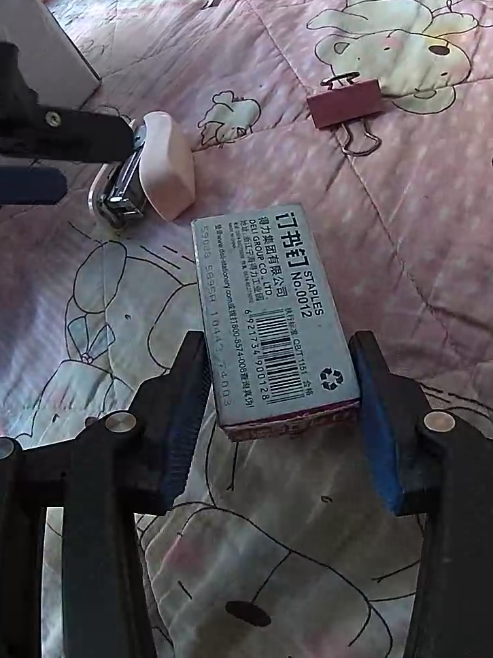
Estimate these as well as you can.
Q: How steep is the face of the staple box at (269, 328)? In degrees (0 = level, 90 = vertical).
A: 16 degrees
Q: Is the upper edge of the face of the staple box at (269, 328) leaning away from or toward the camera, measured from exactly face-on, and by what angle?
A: 24 degrees away
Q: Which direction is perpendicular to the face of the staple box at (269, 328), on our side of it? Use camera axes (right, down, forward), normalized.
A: [-0.11, -0.40, -0.91]
